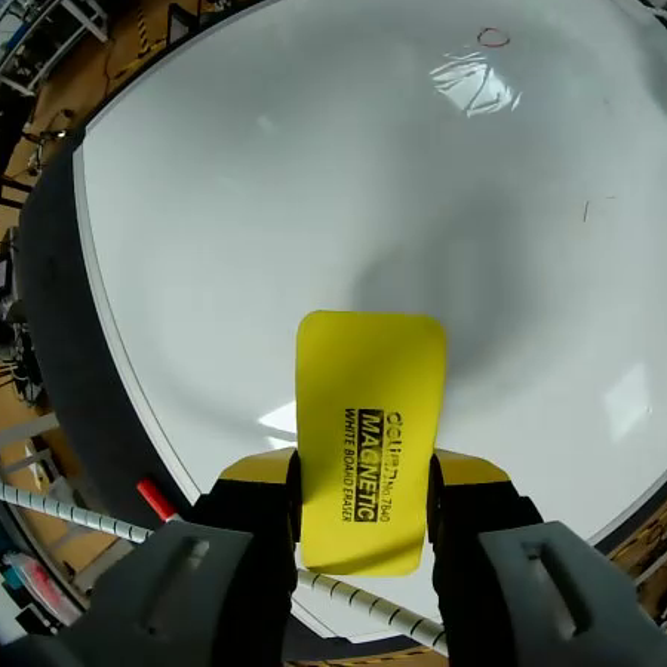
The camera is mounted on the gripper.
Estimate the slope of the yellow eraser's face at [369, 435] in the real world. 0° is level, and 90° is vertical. 6°
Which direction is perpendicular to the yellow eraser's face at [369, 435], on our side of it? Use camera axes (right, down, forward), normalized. (-0.08, 0.00, -1.00)
